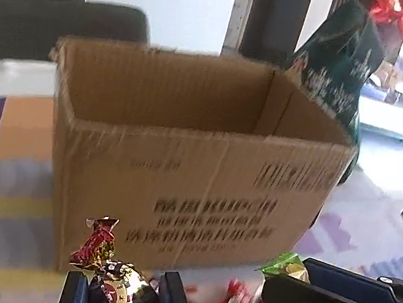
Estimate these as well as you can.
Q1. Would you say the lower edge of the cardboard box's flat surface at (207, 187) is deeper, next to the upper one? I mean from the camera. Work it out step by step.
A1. Normal (right, down, forward): x=0.29, y=0.62, z=-0.73
Result: yes

